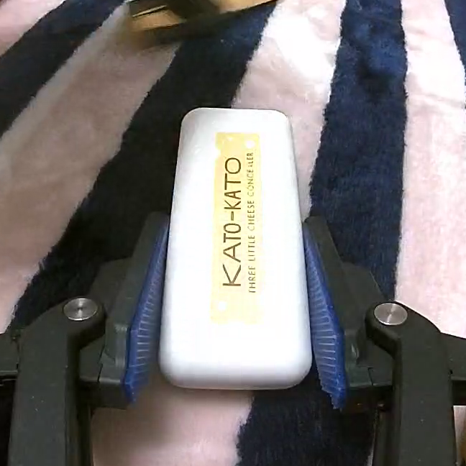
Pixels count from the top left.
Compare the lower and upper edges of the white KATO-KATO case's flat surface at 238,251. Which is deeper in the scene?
upper

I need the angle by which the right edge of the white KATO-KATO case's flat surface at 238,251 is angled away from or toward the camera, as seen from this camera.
away by 1°

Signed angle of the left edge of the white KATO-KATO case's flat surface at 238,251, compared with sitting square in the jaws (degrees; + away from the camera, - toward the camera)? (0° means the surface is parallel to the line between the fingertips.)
1

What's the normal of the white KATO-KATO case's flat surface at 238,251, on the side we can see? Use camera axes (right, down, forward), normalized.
x=0.00, y=-0.47, z=-0.88

